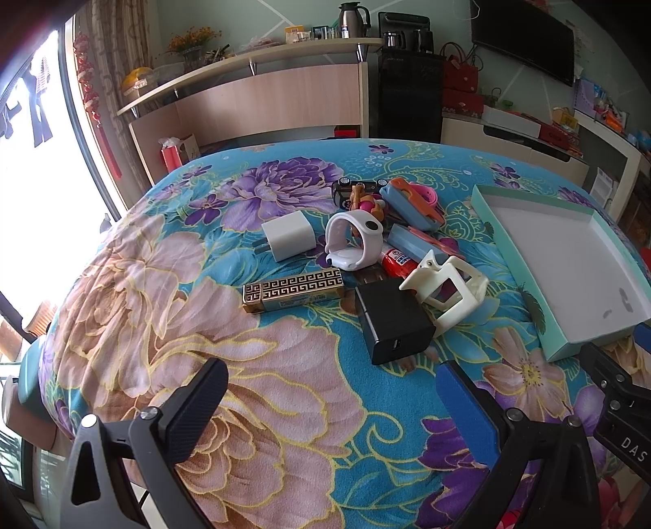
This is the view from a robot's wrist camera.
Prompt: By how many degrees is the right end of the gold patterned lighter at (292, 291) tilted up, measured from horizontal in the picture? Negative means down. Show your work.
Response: Ends: right (343, 281); left (241, 301)
Result: 11

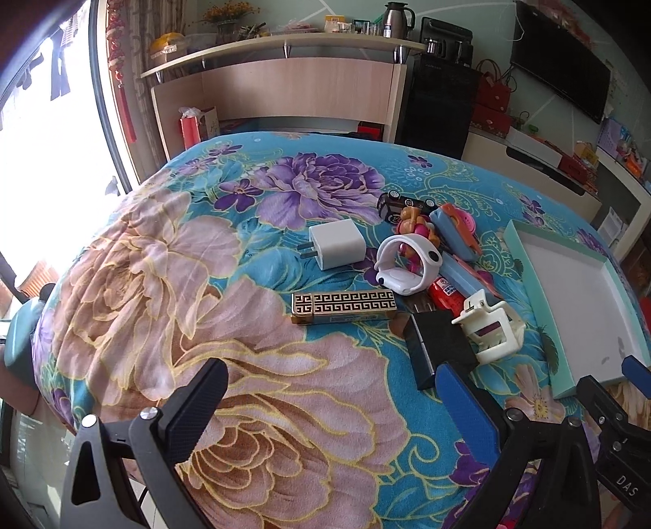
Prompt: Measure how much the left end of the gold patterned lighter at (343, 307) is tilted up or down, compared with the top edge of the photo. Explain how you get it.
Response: Ends: left (290, 309); right (396, 304)
Result: 3 degrees down

